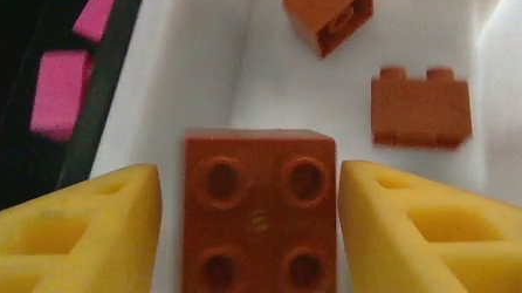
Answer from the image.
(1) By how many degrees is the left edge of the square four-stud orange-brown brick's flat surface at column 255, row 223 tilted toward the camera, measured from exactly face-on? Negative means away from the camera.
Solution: 0
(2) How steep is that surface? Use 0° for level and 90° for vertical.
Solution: 24 degrees
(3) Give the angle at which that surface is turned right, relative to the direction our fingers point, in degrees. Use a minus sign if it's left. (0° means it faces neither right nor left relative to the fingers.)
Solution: -1
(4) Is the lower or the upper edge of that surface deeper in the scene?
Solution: lower
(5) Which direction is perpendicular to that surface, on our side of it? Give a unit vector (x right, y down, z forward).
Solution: x=0.02, y=0.18, z=-0.98
